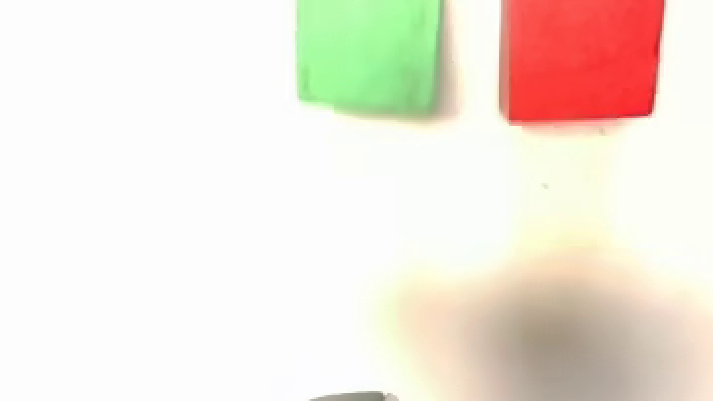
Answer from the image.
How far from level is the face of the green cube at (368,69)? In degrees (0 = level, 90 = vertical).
1°
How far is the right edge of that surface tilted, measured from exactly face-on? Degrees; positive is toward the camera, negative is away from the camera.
4
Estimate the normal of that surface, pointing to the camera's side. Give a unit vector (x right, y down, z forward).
[-0.09, 0.22, -0.97]
